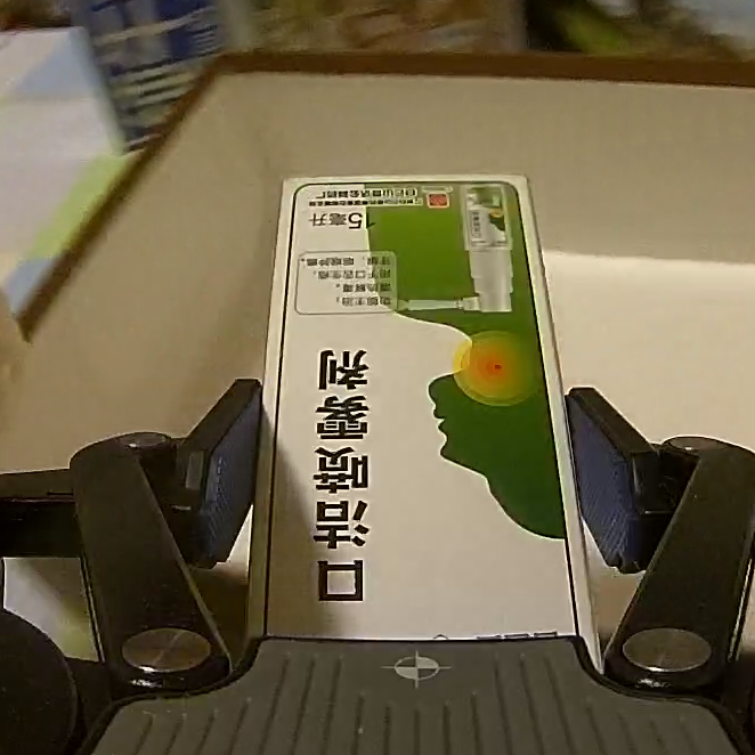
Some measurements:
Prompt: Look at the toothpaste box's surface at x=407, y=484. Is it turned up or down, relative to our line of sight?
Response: up

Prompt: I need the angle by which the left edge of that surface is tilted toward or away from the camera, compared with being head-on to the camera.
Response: away by 2°

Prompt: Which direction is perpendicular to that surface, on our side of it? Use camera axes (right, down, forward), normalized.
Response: [-0.05, -0.65, -0.76]

